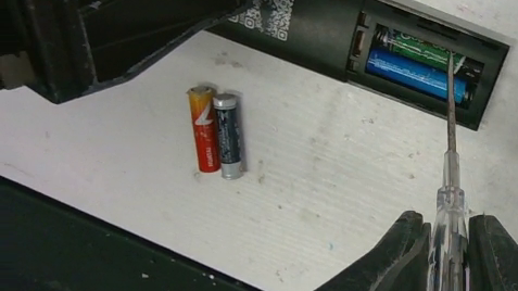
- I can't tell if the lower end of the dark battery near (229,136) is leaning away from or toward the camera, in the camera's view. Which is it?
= away
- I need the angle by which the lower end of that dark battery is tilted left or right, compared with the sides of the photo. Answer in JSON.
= {"direction": "right", "degrees": 7}
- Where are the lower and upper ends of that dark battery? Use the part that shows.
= (234,178) and (224,93)
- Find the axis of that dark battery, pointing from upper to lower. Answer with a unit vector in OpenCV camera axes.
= x=0.08, y=0.93, z=0.37
